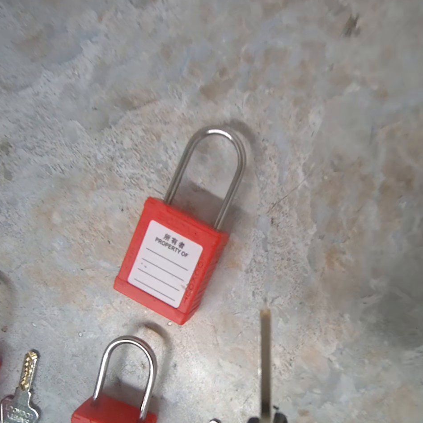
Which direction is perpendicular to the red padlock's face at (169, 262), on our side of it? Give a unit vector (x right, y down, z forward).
[-0.25, -0.03, -0.97]

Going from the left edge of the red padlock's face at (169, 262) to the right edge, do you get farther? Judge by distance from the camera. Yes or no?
no

